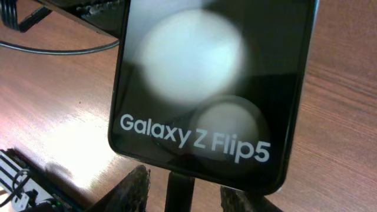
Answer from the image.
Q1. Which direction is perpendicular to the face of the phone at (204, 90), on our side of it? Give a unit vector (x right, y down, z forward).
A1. x=-0.28, y=-0.01, z=-0.96

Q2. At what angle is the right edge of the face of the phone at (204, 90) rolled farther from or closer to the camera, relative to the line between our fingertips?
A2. Closer by 17°

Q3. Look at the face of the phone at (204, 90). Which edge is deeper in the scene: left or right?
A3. Left

